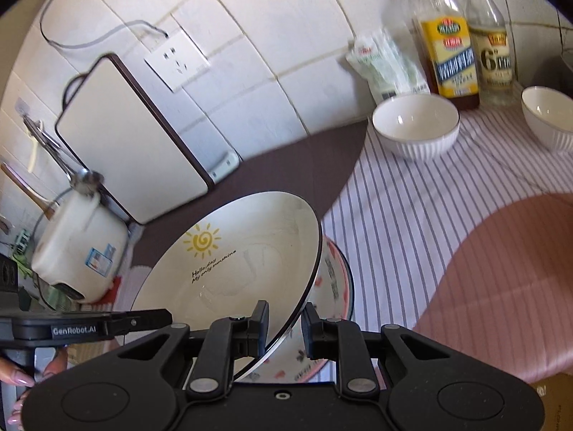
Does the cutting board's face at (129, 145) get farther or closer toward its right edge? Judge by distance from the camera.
Closer
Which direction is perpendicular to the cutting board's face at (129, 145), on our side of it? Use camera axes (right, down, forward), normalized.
(-0.12, 0.67, -0.73)
